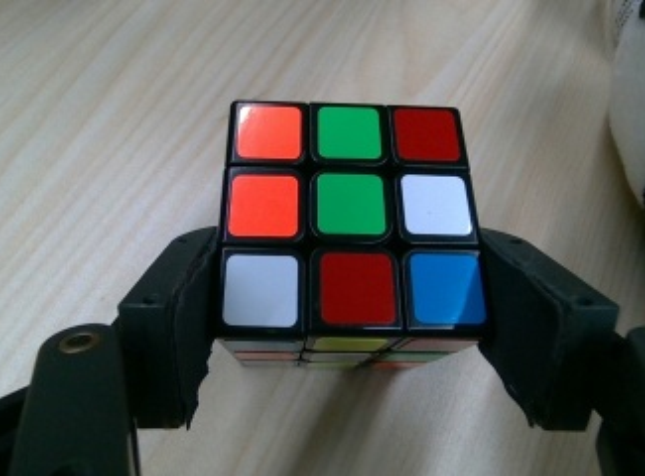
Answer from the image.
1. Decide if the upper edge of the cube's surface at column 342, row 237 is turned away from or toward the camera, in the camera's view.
Away.
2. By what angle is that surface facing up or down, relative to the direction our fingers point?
Up by 39 degrees.
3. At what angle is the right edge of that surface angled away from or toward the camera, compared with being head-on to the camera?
Away by 6 degrees.
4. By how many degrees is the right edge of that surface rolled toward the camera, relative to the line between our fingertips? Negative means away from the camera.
-1
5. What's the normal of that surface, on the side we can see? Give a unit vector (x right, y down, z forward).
(0.06, -0.37, -0.93)
